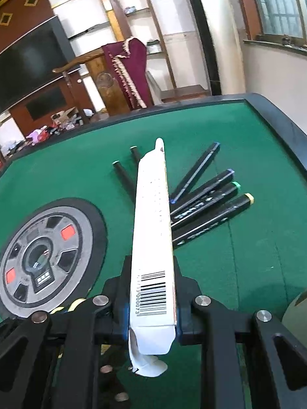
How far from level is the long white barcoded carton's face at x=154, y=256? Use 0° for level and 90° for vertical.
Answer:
8°
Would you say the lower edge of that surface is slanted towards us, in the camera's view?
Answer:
Yes
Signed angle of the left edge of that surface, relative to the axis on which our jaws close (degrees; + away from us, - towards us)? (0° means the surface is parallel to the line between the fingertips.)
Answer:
24
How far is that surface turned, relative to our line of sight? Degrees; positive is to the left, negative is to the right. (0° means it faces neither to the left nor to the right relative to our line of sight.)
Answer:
25
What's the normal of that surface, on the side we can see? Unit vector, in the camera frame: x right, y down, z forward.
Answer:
[-0.39, -0.62, -0.68]
